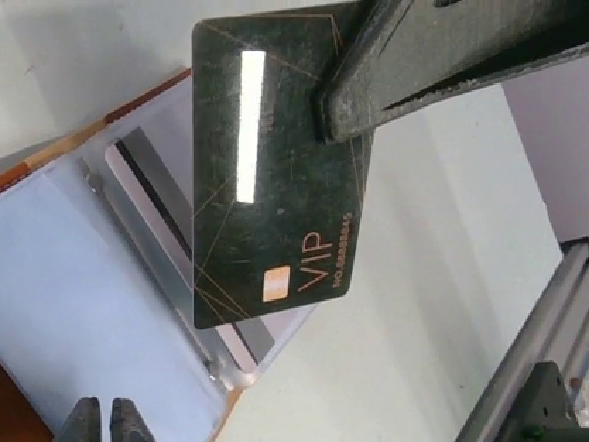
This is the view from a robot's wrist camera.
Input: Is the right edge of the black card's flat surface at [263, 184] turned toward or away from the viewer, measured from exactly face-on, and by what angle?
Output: 30 deg away from the viewer
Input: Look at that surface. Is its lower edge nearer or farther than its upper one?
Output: farther
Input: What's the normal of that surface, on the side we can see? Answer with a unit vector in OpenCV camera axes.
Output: [0.51, 0.34, -0.79]
